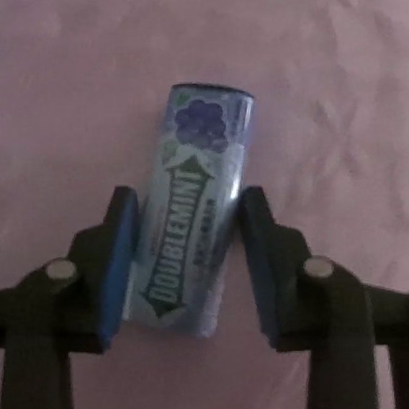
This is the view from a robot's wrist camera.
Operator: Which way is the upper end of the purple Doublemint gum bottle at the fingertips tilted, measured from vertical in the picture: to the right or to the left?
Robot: to the right
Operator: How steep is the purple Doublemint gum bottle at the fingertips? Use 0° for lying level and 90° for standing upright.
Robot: 6 degrees
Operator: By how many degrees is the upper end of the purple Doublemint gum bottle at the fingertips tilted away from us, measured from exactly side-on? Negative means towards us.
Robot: -2
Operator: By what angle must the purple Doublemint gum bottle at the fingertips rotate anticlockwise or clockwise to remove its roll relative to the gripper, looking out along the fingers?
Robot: turn it 12 degrees anticlockwise
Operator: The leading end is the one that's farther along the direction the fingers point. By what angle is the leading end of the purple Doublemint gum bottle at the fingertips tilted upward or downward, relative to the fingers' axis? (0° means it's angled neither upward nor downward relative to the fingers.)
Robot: 60 degrees upward
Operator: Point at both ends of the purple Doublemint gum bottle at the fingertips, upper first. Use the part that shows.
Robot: (x=211, y=84) and (x=166, y=331)
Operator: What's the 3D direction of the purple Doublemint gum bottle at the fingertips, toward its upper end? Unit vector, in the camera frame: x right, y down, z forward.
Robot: [0.17, -0.99, -0.01]
